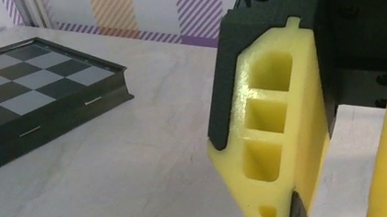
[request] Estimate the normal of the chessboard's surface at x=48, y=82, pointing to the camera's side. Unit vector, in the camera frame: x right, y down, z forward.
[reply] [-0.10, -0.87, -0.49]
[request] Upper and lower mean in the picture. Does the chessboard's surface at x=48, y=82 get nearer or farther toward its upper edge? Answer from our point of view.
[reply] Farther
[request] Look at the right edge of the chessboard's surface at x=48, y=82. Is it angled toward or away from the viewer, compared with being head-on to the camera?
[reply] Toward
